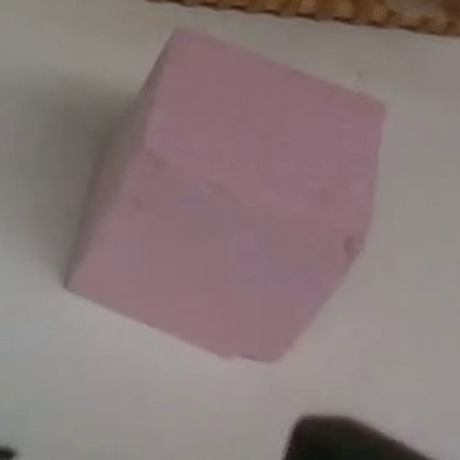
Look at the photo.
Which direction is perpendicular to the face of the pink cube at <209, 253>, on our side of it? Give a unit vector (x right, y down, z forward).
(-0.11, 0.65, -0.75)
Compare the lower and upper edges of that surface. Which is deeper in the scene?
The lower edge
